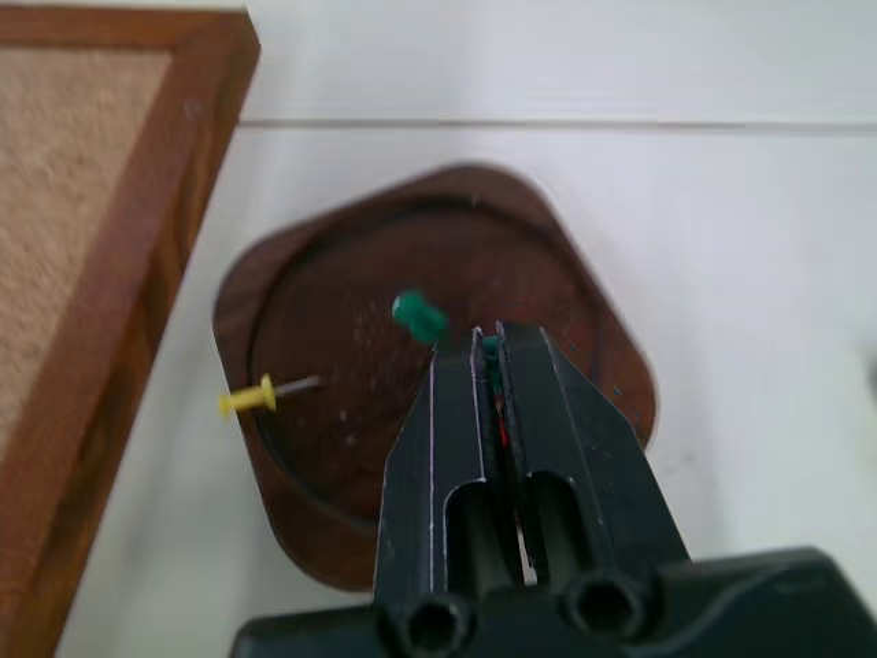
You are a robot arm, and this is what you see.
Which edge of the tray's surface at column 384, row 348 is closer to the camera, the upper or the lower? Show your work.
Normal (right, down, forward): x=0.04, y=-0.40, z=-0.92
Result: Lower.

